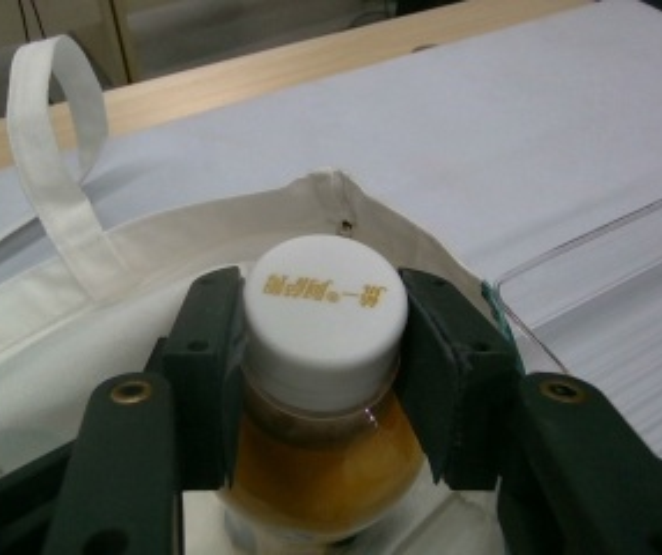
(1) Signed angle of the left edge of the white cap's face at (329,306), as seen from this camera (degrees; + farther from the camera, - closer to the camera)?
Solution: -5
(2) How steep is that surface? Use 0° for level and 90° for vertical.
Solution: 3°
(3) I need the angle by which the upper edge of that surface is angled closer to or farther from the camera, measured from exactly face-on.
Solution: Farther by 37°
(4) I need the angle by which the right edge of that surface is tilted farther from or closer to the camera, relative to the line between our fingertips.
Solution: Closer by 1°
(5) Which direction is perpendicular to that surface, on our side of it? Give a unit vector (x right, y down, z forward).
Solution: [0.07, -0.64, -0.76]
